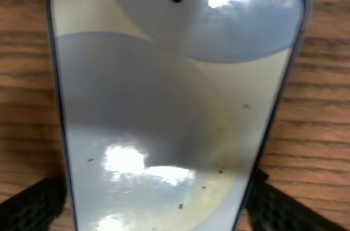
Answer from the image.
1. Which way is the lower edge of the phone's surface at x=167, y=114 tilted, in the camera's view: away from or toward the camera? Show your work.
Normal (right, down, forward): [0.08, 0.39, -0.92]
Result: Away from the camera.
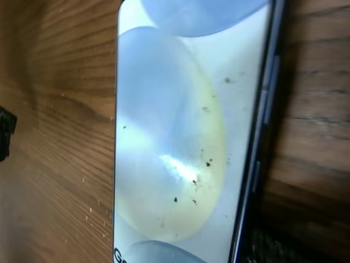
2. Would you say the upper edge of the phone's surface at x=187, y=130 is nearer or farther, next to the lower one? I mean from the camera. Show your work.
Normal (right, down, forward): [-0.55, 0.16, -0.82]
Result: Nearer.
